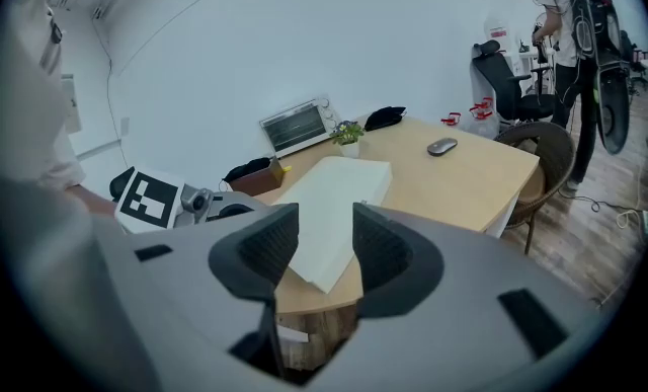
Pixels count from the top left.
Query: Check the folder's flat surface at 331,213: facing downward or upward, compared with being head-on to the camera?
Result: Upward.
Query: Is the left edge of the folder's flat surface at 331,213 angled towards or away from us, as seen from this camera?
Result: Away from us.
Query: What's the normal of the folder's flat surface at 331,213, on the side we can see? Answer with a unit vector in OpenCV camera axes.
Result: (-0.34, -0.73, -0.59)
